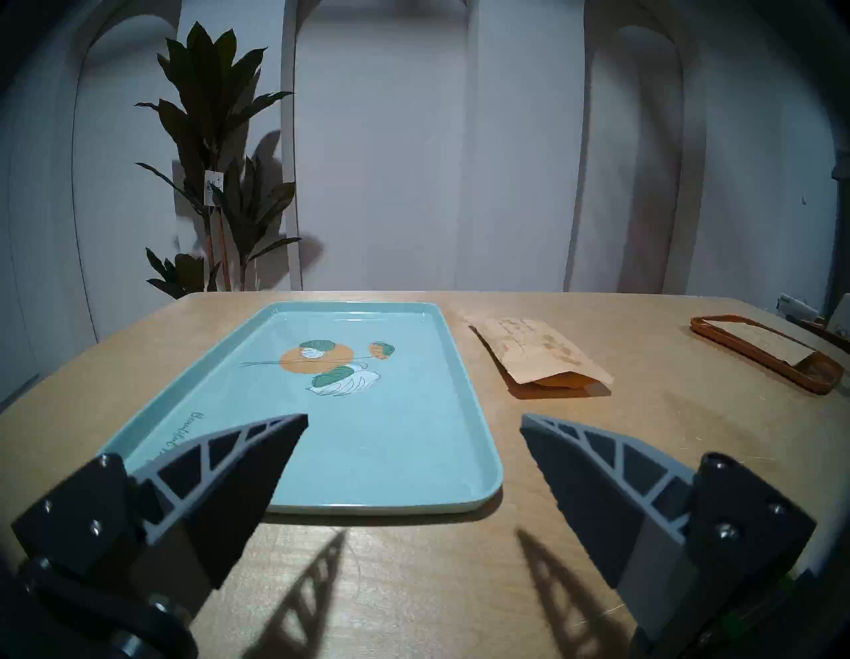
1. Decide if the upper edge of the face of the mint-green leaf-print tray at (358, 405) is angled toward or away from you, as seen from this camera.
Away from me
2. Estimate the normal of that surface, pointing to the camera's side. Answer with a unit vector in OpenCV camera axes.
x=0.03, y=-0.93, z=-0.36
